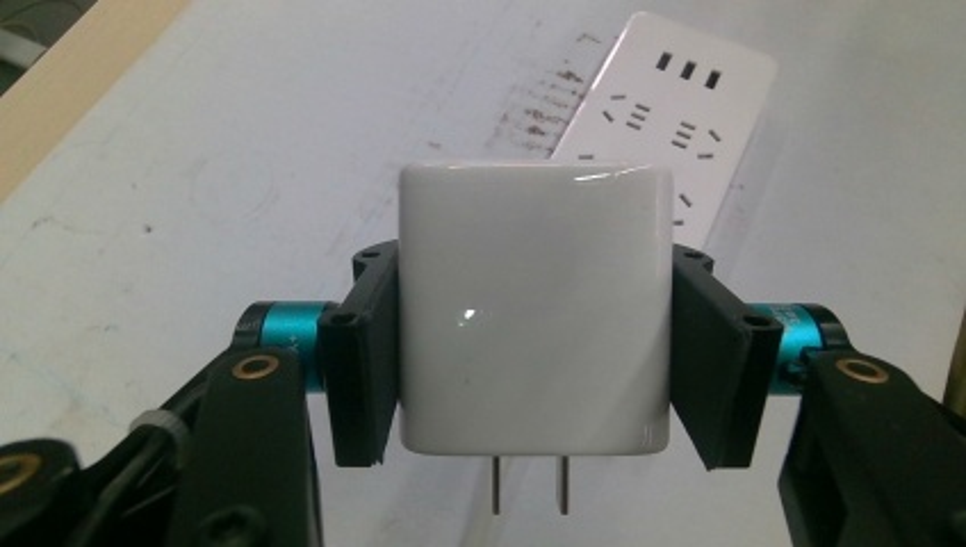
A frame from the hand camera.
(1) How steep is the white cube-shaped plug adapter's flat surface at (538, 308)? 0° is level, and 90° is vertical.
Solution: 22 deg
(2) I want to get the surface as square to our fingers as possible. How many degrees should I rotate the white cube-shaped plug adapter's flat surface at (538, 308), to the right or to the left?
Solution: turn it right by 1 deg
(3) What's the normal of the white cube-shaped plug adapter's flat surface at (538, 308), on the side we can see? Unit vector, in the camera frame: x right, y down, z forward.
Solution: x=-0.02, y=0.04, z=-1.00
